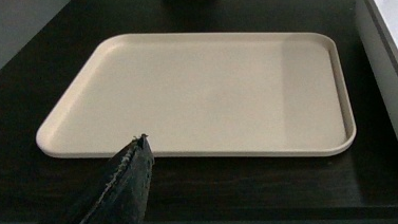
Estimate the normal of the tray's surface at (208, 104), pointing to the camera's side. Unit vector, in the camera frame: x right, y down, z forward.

x=-0.13, y=-0.77, z=-0.62

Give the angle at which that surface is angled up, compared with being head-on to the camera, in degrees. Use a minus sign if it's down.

52

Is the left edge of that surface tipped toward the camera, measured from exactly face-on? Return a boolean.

false

